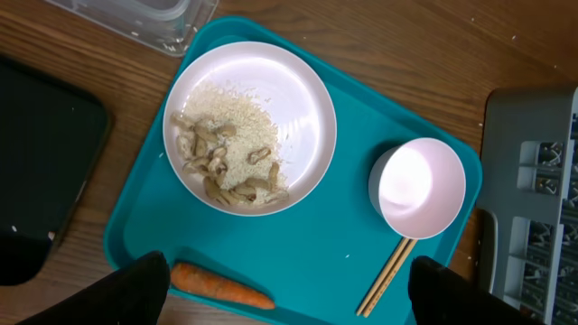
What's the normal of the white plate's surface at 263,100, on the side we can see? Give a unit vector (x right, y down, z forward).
[0.26, 0.05, -0.96]
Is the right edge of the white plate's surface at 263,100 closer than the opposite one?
No.
